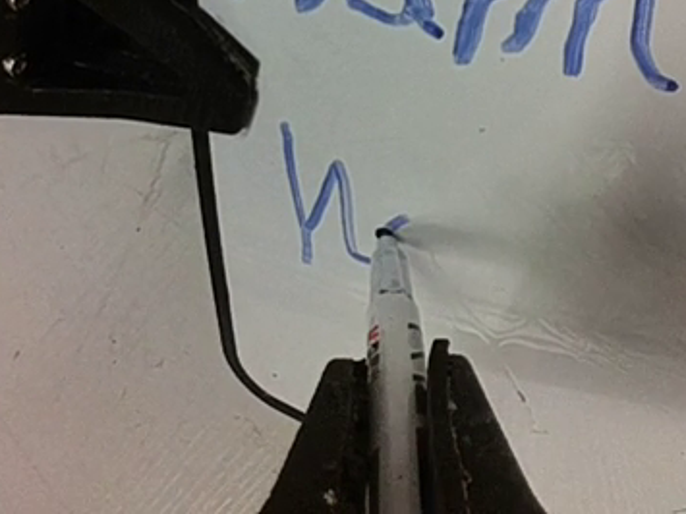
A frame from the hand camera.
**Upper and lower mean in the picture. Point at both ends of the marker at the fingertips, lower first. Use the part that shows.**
(398, 513) and (391, 223)

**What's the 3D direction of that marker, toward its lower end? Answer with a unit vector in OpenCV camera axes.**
x=-0.06, y=0.43, z=-0.90

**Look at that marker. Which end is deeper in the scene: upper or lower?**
upper

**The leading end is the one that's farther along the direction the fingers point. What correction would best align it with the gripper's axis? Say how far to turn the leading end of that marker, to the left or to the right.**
turn it right by 1°

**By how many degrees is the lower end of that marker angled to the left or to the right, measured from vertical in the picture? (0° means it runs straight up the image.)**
right by 1°

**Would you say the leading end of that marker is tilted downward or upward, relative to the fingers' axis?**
down

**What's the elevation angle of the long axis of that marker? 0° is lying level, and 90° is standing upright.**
42°

